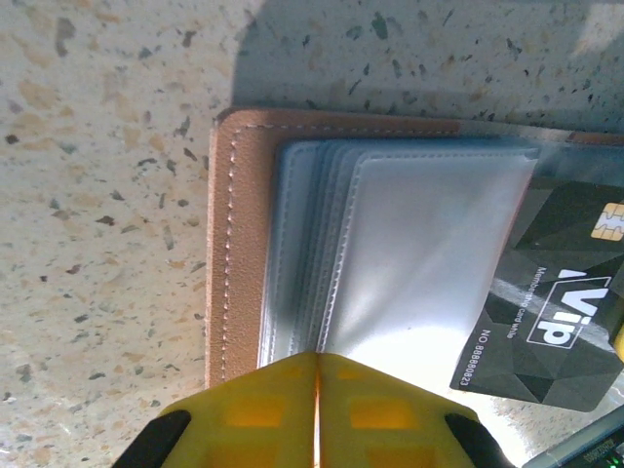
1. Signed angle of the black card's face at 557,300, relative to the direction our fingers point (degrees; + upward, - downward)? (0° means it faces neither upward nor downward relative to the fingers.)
3
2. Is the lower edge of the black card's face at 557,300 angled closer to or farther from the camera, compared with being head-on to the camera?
farther
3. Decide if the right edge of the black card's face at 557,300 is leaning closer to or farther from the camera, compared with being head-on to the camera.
farther
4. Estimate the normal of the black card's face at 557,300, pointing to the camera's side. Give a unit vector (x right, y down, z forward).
(0.08, 0.41, -0.91)
